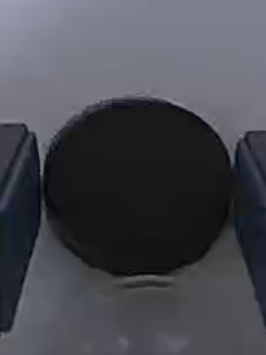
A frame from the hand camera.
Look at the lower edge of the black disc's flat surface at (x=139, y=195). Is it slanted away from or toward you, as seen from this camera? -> toward
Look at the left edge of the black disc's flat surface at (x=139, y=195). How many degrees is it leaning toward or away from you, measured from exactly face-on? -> away by 8 deg
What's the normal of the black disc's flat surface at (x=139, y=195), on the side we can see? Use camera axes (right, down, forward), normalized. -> [-0.13, -0.39, -0.91]
